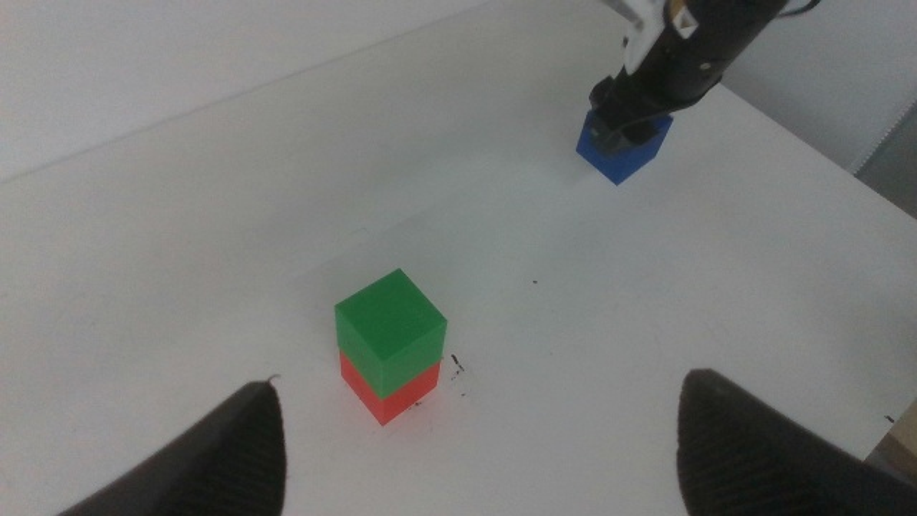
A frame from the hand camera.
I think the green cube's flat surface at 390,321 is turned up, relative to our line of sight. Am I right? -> yes
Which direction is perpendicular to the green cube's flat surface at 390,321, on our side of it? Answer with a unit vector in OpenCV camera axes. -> [0.10, -0.55, -0.83]
